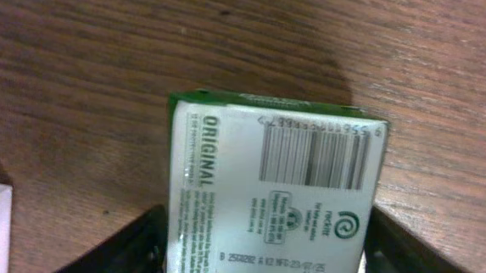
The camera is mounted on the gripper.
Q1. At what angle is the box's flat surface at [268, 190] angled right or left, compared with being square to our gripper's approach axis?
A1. 0 deg.

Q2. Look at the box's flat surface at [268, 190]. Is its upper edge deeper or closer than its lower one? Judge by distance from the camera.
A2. Closer.

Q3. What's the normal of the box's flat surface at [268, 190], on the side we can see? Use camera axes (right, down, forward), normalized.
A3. (-0.05, 0.24, -0.97)

